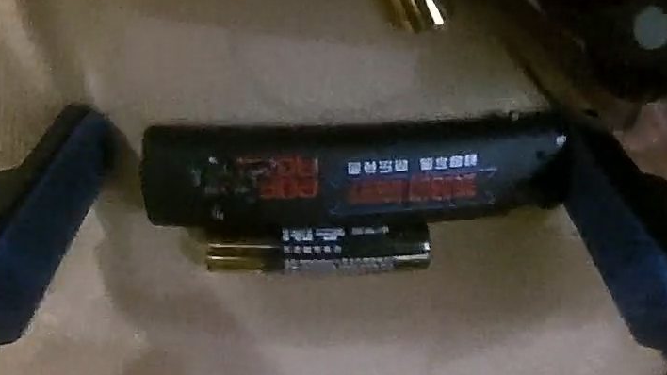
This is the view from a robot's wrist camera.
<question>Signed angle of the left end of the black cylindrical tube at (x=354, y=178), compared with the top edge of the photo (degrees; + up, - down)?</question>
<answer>-3</answer>
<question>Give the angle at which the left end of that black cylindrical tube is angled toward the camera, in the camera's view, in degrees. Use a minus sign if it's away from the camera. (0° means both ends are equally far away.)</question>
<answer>3</answer>
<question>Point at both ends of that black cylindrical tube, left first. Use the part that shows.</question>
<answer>(x=139, y=180) and (x=568, y=154)</answer>
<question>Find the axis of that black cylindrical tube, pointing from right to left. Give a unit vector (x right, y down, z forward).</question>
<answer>[-1.00, 0.05, -0.01]</answer>
